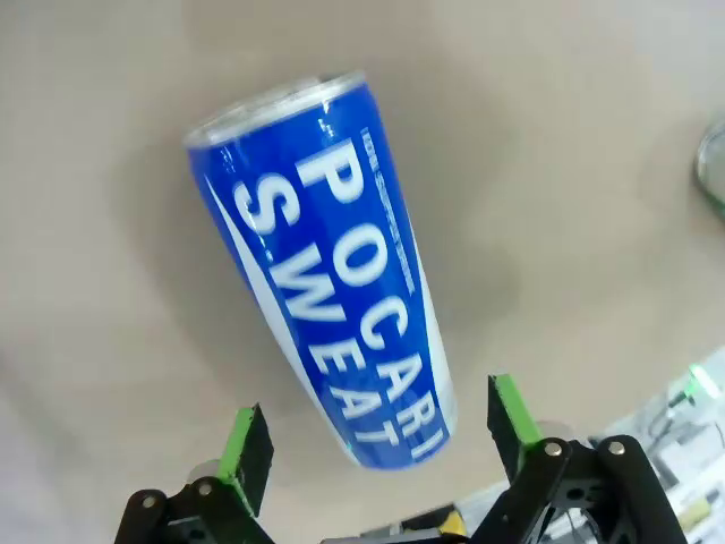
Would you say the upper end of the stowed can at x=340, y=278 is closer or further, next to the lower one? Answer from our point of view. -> closer
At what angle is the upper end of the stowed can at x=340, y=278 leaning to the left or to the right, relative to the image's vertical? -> 23 deg to the left
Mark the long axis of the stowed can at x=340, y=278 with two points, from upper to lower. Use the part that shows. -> x=263, y=93 and x=420, y=461
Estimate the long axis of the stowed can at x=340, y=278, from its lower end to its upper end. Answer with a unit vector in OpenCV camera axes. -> x=-0.32, y=-0.82, z=-0.48
